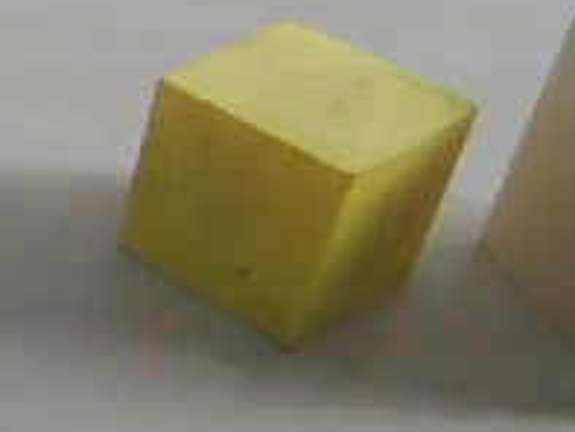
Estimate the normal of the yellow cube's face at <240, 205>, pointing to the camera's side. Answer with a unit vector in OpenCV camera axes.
[-0.56, 0.36, -0.75]
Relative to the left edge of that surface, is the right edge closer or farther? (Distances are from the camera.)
closer
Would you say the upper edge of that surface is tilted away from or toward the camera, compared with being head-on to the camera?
toward
